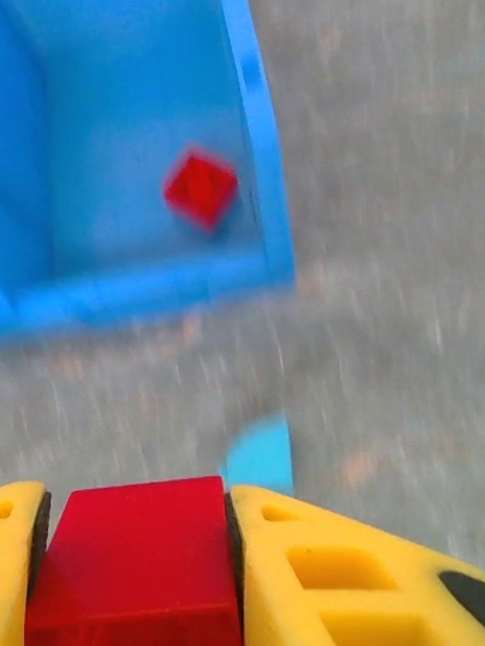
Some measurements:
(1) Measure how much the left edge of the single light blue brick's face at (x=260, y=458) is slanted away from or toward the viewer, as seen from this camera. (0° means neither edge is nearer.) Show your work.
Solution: Normal (right, down, forward): [-0.11, -0.28, -0.95]
Result: 4 deg away from the viewer
